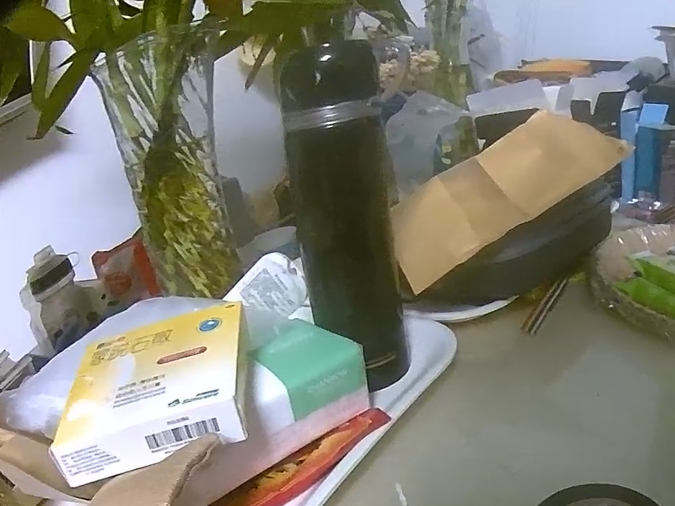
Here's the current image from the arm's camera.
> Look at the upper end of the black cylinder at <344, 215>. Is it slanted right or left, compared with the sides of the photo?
Left.
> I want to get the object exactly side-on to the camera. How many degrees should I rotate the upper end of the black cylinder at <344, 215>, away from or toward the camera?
Turn it 14° away from the camera.
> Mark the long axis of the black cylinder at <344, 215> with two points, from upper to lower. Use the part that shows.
<321, 44> and <382, 388>
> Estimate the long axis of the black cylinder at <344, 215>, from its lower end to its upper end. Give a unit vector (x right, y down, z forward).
(-0.23, -0.93, -0.27)
